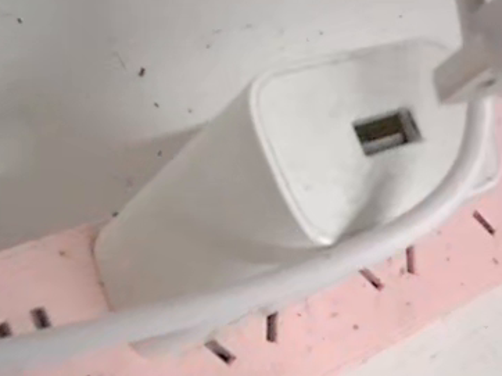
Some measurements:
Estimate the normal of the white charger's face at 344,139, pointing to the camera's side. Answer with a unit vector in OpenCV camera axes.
(0.48, -0.34, -0.81)
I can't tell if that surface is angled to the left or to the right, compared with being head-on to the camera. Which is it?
right
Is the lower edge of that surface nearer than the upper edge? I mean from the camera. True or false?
true
